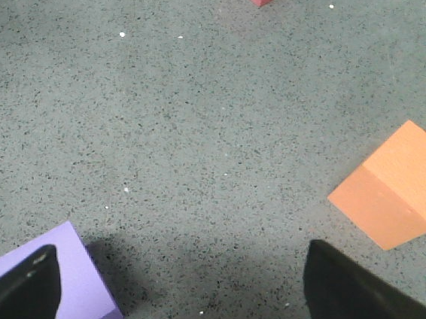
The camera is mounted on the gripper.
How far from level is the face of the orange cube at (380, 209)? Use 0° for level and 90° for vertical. 89°.
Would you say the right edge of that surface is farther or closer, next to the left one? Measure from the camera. Closer.
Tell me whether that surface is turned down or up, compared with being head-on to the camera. Down.
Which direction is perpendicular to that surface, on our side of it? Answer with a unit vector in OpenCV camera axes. (-0.72, 0.54, -0.42)
